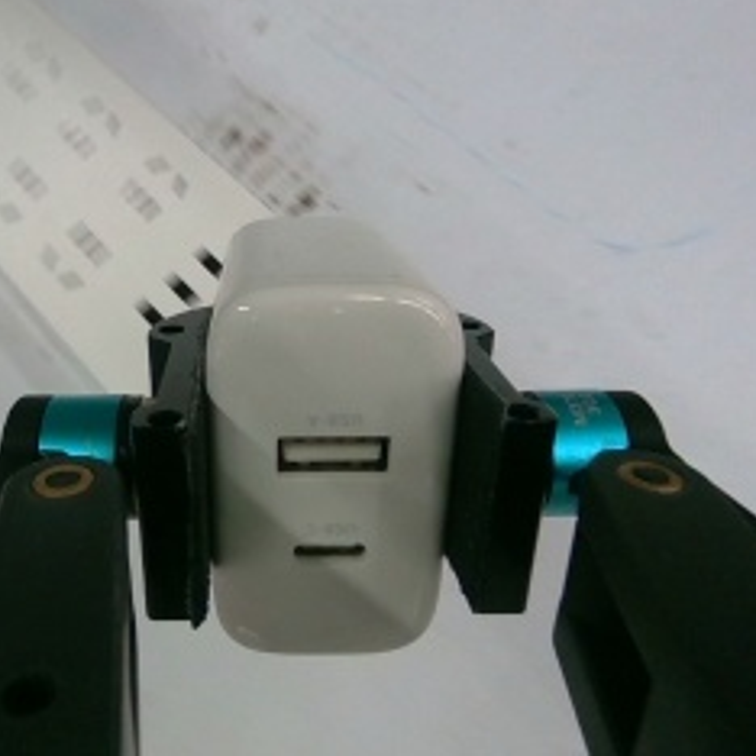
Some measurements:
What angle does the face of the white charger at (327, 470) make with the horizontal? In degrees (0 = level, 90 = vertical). 37 degrees
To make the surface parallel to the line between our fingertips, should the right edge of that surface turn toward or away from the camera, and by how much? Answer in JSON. {"turn": "none", "degrees": 0}
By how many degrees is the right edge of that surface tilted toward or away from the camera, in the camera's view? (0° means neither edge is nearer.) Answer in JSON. {"direction": "away", "degrees": 7}
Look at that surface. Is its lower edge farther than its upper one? yes
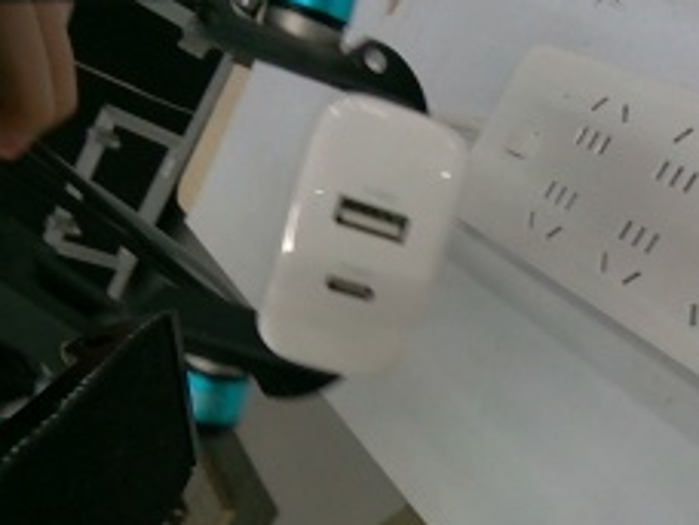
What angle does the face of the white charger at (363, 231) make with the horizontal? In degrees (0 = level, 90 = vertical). 57 degrees
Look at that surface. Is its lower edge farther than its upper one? yes
